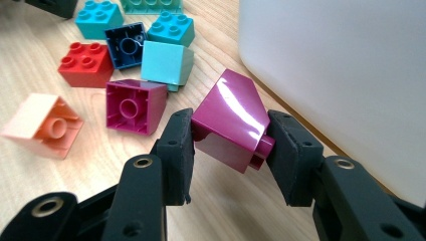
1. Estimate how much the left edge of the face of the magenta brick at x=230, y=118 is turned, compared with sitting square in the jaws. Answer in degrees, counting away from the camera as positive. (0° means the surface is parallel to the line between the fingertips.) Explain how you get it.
Normal (right, down, forward): (0.05, -0.59, -0.80)
Line between the fingertips: (1.00, 0.01, 0.01)
Result: -2
